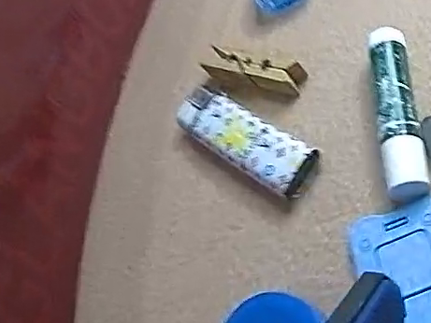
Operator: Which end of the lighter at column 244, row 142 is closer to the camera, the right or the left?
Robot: the right end
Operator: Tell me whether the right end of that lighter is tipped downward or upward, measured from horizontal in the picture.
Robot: downward
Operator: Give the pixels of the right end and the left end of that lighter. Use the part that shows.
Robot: column 307, row 183 and column 183, row 100
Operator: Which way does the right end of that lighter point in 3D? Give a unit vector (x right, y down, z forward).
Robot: x=0.57, y=0.39, z=-0.72
